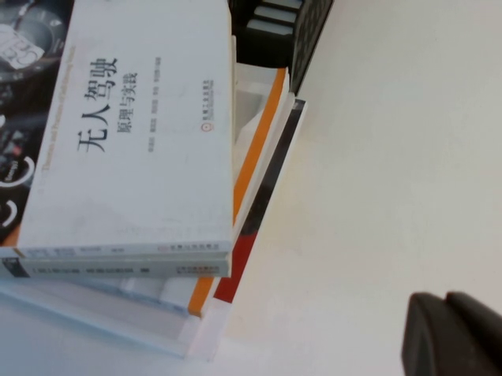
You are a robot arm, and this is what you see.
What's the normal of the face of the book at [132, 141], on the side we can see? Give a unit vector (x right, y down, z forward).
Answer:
[0.02, -0.54, -0.84]
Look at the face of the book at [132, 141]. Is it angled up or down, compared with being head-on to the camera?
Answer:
Up.
